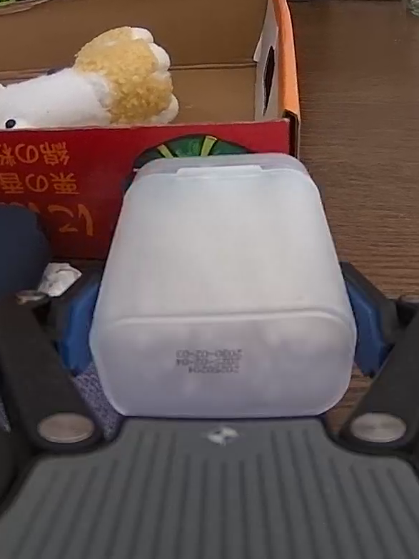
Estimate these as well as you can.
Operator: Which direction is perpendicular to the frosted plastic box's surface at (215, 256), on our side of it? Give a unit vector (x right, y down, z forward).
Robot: x=-0.05, y=-0.74, z=-0.67
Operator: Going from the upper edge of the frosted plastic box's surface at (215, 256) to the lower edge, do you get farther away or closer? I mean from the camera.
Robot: Closer
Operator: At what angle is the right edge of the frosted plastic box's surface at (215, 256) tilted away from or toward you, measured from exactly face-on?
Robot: Toward me by 4 degrees
